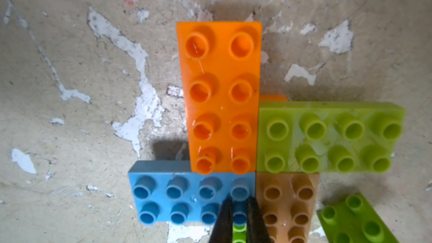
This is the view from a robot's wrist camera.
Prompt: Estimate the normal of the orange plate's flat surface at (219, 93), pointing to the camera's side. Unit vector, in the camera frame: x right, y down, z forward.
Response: (-0.11, 0.41, -0.90)

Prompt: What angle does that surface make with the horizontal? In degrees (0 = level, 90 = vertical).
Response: 1°

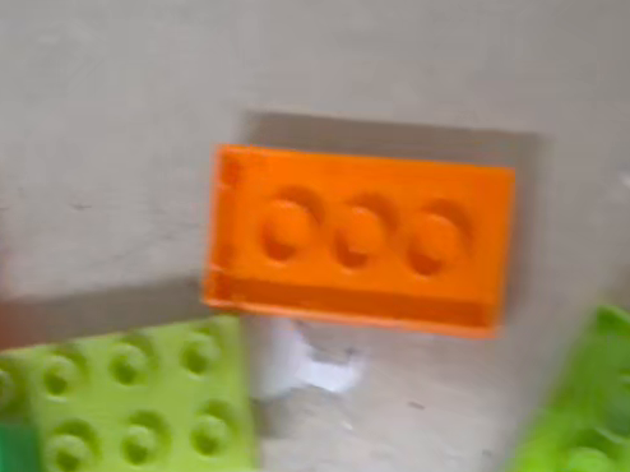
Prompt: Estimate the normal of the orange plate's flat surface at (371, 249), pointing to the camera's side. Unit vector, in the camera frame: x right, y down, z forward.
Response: (-0.21, -0.16, -0.97)

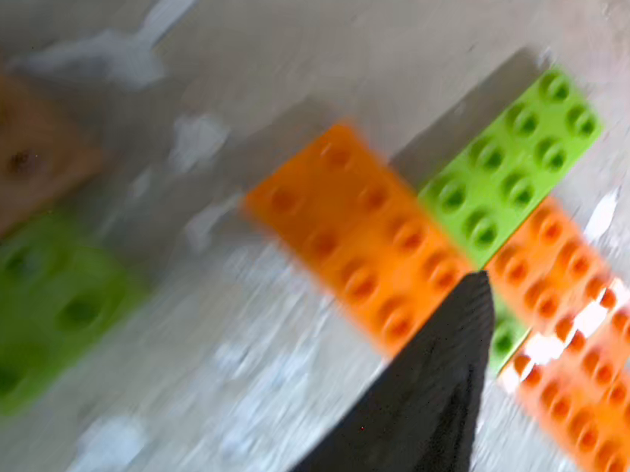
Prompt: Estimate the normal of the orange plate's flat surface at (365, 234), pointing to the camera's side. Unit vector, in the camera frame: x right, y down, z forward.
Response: (0.00, 0.12, -0.99)

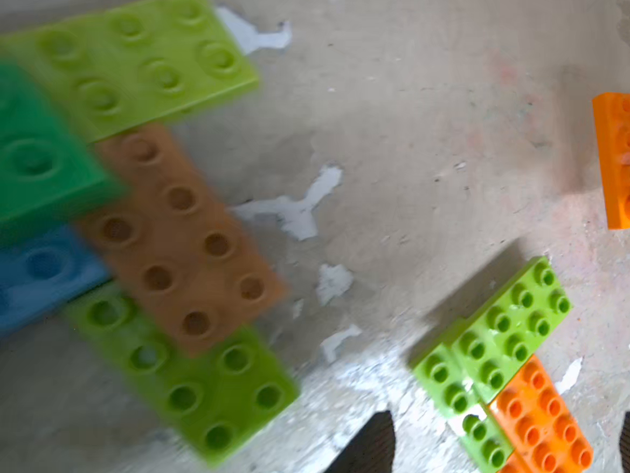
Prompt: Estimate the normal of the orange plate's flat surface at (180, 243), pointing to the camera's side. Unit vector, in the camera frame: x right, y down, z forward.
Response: (0.04, -0.08, -1.00)

